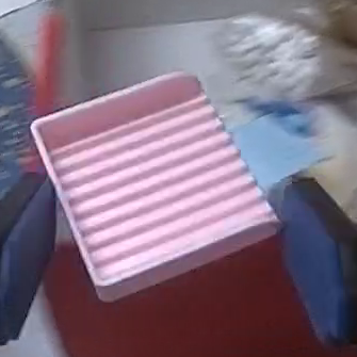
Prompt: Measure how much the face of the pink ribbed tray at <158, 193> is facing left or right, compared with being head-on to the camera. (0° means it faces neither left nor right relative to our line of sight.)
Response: 2° left

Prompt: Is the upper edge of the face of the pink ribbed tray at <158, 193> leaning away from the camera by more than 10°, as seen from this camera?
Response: yes

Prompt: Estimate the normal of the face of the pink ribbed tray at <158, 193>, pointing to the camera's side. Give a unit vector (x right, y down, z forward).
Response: (-0.01, -0.55, -0.84)

